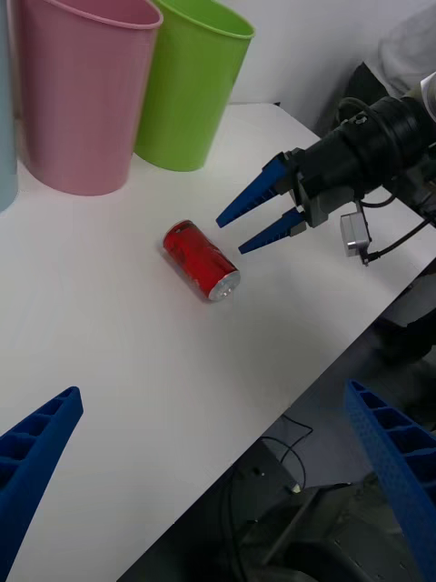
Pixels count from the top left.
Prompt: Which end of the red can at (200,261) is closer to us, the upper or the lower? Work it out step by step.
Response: Ends: upper (169,230); lower (231,292)
Axis, lower to upper (right, down, forward): [-0.66, -0.67, 0.33]
Result: The lower end.

